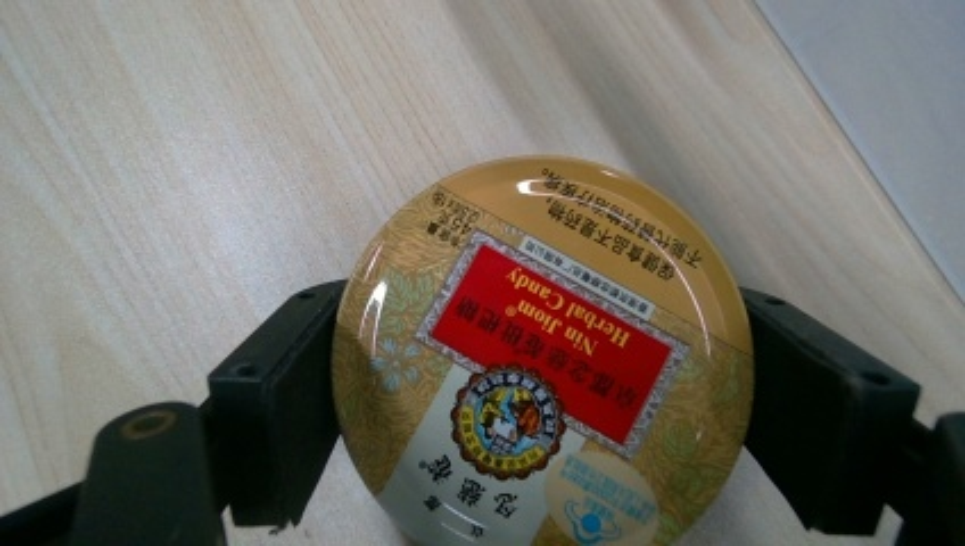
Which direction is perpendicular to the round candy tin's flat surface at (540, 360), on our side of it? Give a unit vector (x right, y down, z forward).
x=0.00, y=-0.12, z=-0.99
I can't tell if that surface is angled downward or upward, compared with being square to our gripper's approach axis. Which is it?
Upward.
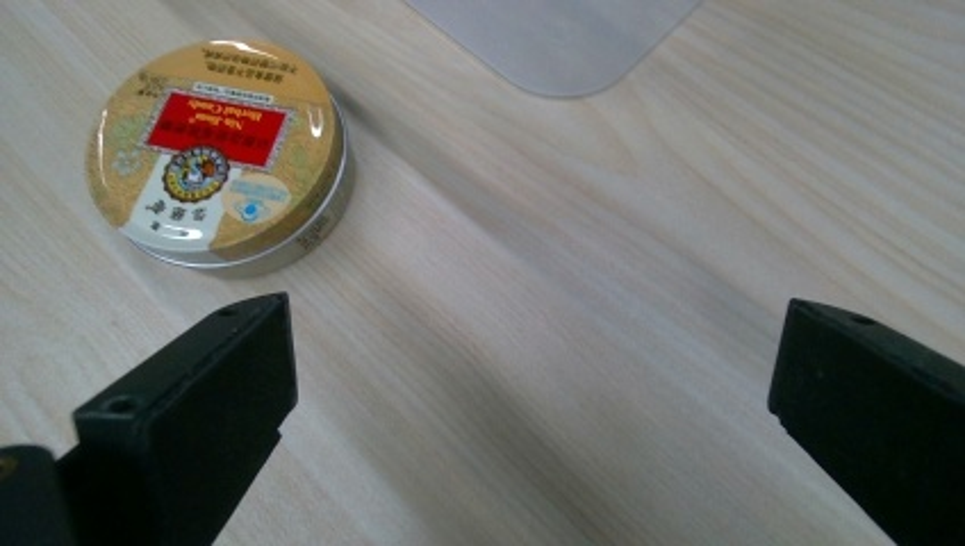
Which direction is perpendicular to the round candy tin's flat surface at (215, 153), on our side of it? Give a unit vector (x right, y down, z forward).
x=-0.01, y=-0.31, z=-0.95
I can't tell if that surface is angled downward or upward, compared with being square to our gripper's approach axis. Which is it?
Upward.
